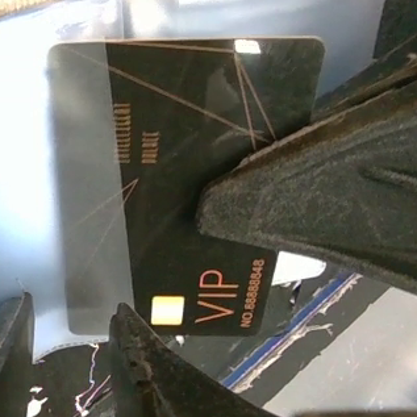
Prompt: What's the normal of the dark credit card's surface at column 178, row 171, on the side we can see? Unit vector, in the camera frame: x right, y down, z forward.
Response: x=0.11, y=0.55, z=-0.83

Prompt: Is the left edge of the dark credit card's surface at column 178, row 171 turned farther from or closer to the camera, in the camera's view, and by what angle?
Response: 5° closer

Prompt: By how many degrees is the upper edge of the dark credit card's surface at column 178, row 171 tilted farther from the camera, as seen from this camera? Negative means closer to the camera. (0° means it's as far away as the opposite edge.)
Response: -30

